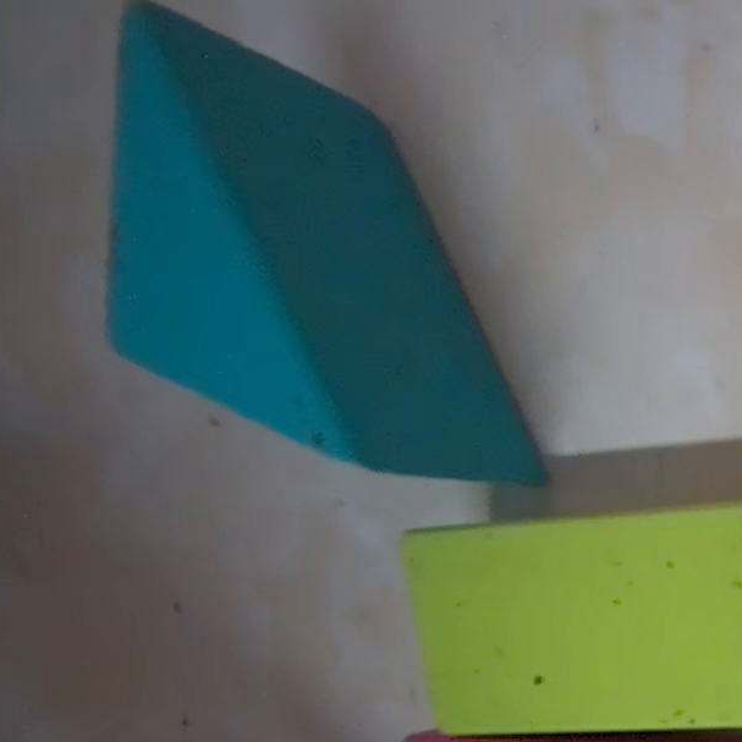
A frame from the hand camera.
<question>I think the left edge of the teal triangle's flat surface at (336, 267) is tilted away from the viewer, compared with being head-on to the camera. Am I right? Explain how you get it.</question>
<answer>Normal (right, down, forward): x=0.51, y=-0.48, z=-0.71
Result: no</answer>
